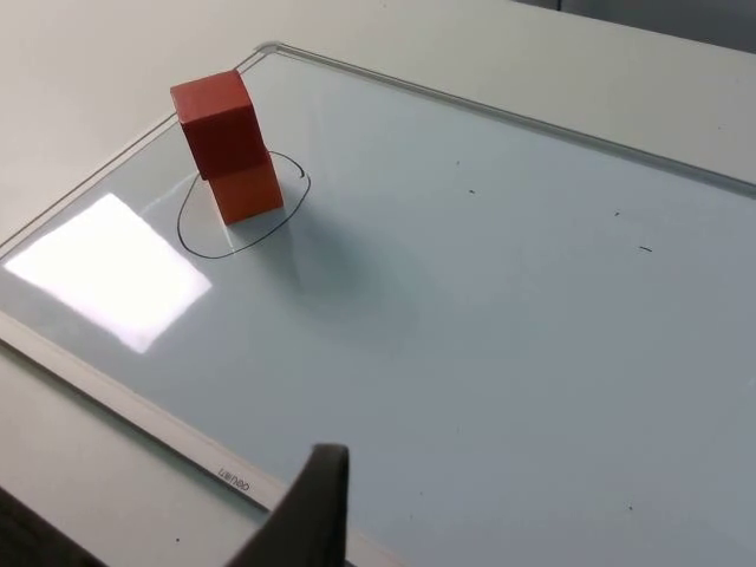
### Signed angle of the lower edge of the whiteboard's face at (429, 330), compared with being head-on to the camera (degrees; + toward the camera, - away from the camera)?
39

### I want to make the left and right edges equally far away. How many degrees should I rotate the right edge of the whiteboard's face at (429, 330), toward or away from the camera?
turn it away from the camera by 2 degrees

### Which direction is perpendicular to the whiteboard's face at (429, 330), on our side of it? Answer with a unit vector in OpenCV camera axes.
[-0.08, -0.68, -0.73]

